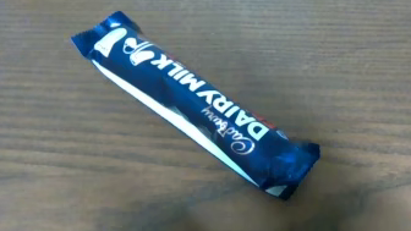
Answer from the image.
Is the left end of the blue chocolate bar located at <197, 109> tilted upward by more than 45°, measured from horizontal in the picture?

nope

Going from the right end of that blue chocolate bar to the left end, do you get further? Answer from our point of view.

yep

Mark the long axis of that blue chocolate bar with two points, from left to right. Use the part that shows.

<80, 26> and <301, 183>

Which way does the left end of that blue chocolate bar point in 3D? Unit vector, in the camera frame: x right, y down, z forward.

(-0.75, -0.53, 0.40)

